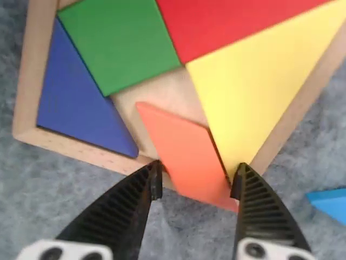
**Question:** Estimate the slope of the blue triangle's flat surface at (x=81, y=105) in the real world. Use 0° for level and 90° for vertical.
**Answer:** 2°

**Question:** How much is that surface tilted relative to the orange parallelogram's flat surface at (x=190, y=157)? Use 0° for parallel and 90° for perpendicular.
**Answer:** 2°

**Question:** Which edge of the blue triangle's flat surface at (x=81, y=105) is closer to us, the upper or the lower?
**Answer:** the upper edge

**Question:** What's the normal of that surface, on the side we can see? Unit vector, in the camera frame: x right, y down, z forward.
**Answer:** (-0.04, 0.40, -0.92)

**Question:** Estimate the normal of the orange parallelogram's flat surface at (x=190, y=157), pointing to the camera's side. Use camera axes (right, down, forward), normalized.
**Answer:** (-0.03, 0.43, -0.90)

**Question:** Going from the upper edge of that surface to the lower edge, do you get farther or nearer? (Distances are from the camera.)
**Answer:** farther

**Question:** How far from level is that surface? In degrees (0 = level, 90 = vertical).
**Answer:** 2°

